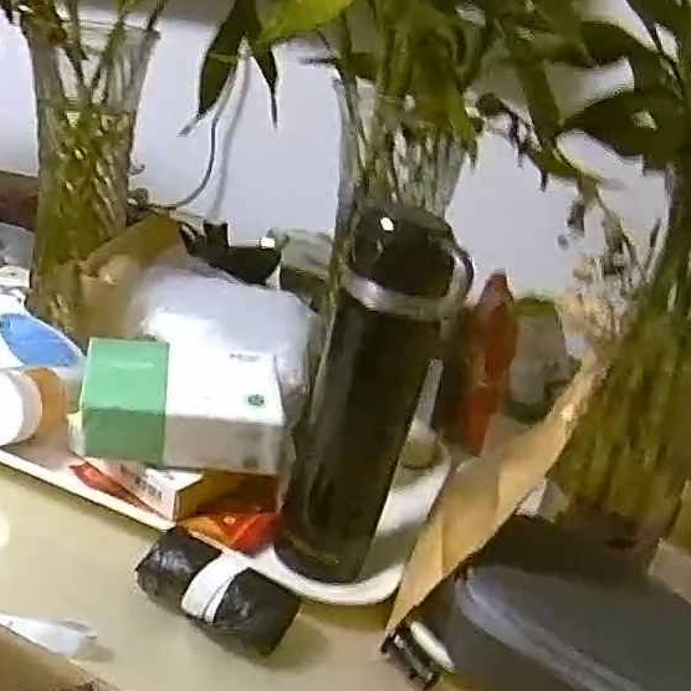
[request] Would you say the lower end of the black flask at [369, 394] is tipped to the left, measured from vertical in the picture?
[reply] yes
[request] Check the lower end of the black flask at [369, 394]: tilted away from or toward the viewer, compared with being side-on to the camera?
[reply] away
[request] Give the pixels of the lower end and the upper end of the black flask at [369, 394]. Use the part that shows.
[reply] [307, 576] and [419, 210]
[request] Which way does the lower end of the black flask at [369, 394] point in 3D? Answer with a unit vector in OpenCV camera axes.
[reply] x=-0.28, y=0.89, z=0.37
